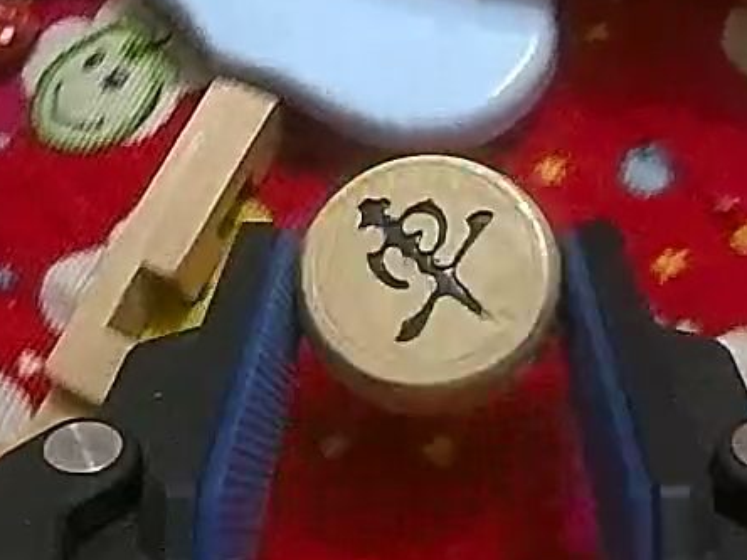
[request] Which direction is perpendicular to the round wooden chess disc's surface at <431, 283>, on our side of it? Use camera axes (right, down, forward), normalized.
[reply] (-0.13, -0.40, -0.91)
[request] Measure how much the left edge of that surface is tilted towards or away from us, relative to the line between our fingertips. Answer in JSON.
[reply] {"direction": "away", "degrees": 5}
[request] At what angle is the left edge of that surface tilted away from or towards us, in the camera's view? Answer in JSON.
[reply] {"direction": "away", "degrees": 5}
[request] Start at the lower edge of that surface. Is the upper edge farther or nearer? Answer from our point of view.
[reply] farther
